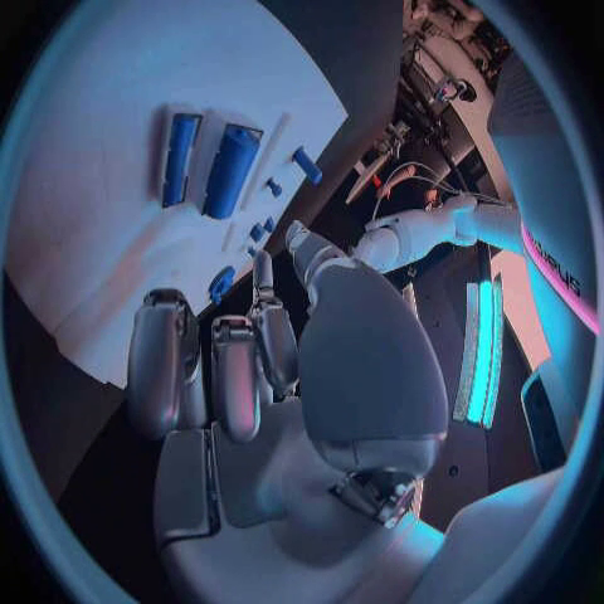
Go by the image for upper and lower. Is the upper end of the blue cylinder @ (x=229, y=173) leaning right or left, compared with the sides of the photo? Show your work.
Ends: upper (x=245, y=128); lower (x=216, y=218)
Result: right
